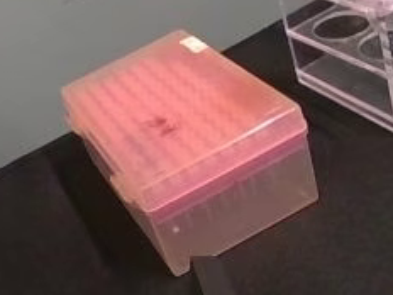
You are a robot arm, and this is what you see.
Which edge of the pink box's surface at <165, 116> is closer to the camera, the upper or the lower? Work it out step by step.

Normal (right, down, forward): [-0.24, -0.76, -0.61]
Result: lower

